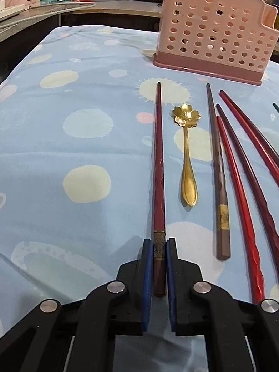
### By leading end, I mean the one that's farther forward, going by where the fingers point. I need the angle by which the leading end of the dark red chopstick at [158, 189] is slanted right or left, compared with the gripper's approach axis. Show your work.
Ends: upper [158, 82]; lower [159, 297]
Axis, lower to upper (right, down, forward): [0.05, -0.78, 0.62]
Fingers: [0.08, -0.26, 0.96]
Result: 0°

